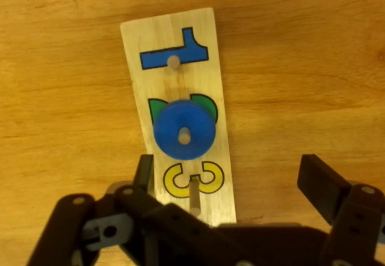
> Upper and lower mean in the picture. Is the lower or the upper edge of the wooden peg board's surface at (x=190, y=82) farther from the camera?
the lower edge
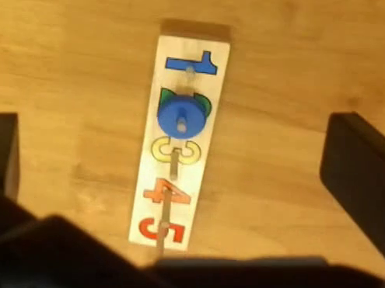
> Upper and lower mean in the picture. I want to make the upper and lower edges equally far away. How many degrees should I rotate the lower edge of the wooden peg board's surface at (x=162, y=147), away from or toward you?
turn it 37° toward me
